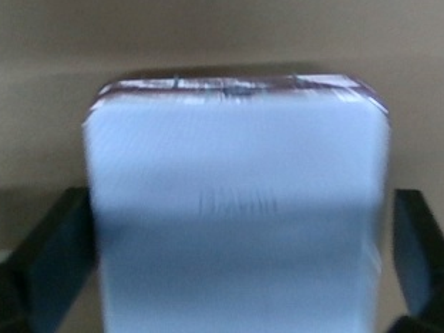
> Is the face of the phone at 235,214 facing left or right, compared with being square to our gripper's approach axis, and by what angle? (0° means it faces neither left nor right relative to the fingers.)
6 degrees right.
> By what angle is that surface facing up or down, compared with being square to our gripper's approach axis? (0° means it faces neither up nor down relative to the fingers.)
7 degrees down.
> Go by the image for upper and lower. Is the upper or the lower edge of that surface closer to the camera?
Upper.
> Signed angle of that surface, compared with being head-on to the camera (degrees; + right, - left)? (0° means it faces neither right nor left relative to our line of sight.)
2
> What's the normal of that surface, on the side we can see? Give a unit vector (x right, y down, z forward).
x=0.01, y=0.49, z=-0.87
